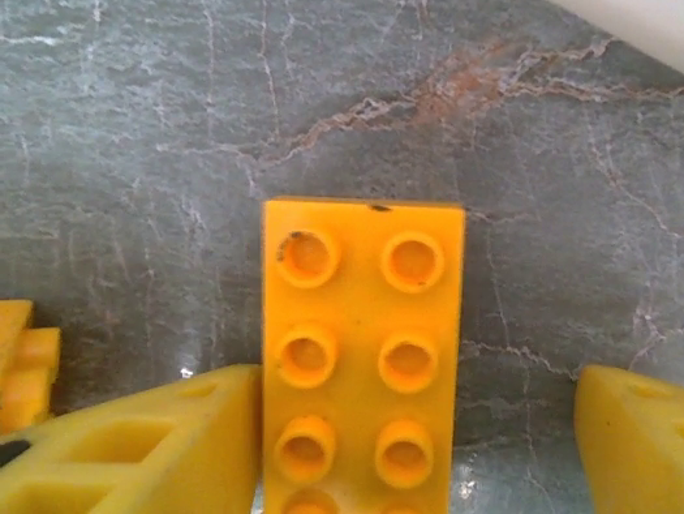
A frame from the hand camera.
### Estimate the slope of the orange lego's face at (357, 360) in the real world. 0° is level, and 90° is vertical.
1°

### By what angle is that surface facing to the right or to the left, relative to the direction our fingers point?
To the right by 1°

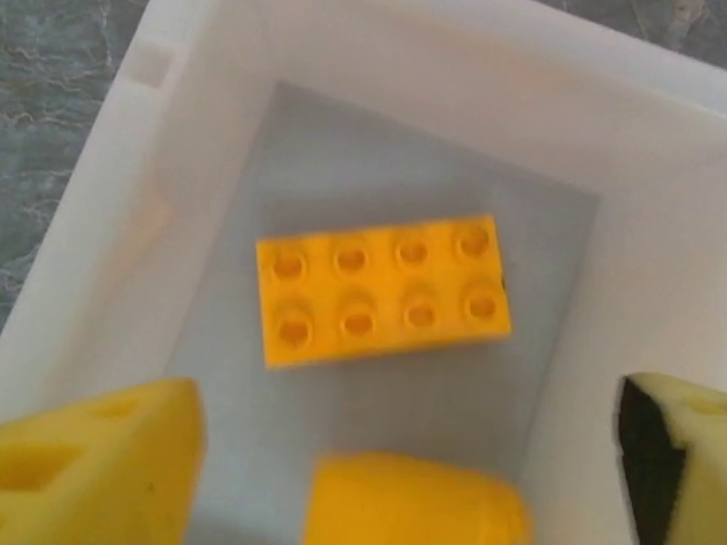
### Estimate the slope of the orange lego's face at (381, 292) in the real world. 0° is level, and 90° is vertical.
2°

